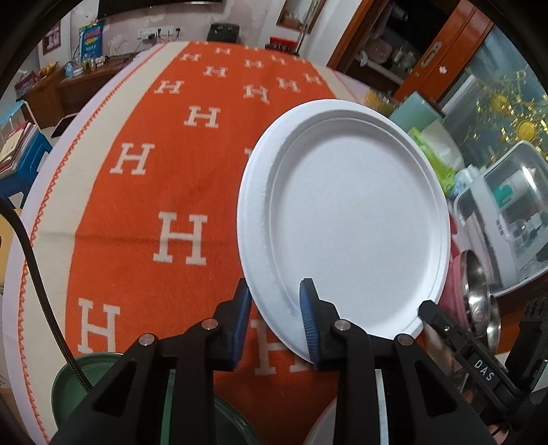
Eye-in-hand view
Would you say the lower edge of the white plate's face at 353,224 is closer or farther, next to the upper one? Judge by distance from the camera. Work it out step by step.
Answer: Normal (right, down, forward): x=0.26, y=-0.25, z=-0.93
Result: Closer
